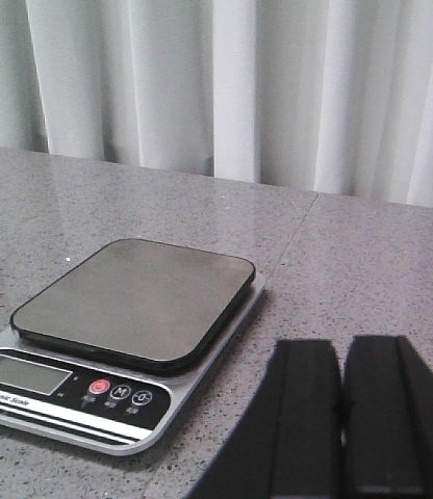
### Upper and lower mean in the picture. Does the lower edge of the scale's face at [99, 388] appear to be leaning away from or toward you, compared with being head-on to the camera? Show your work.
Normal (right, down, forward): (-0.05, -0.82, -0.57)
Result: Toward me

